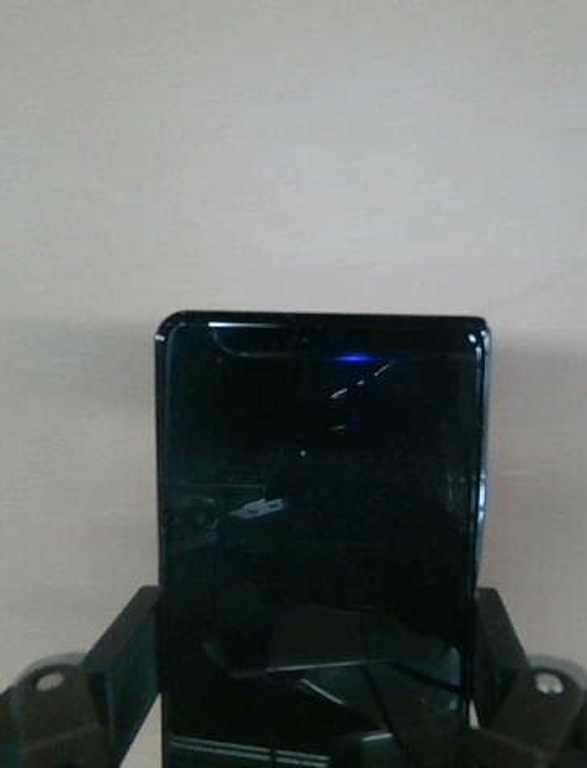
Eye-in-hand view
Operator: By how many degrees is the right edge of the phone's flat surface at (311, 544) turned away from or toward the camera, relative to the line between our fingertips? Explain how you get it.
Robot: Normal (right, down, forward): x=-0.15, y=0.10, z=-0.98
Line between the fingertips: x=0.99, y=-0.01, z=-0.10
Result: 2° toward the camera
